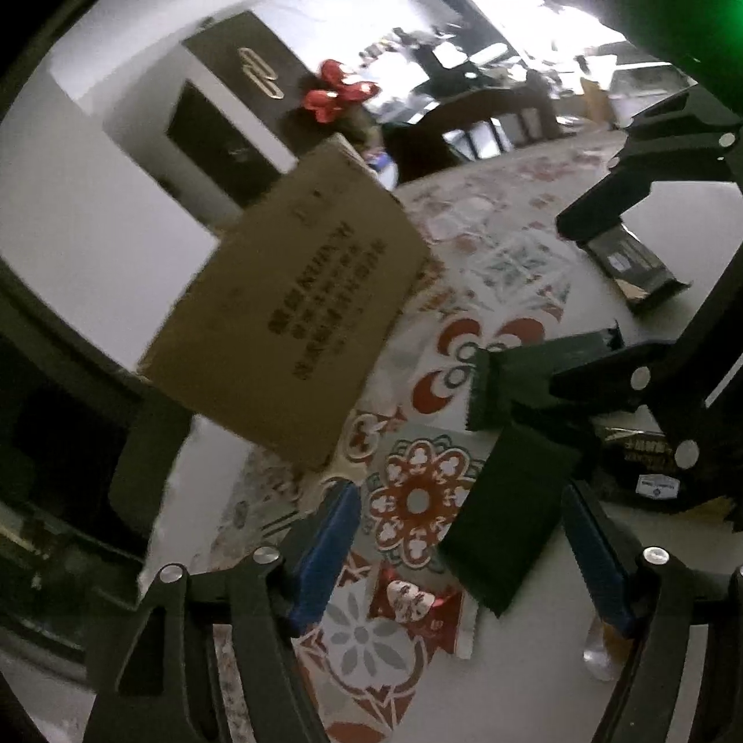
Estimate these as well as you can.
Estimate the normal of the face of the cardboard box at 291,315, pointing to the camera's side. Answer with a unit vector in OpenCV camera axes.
[0.65, 0.05, -0.76]
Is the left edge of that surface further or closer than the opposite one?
Closer
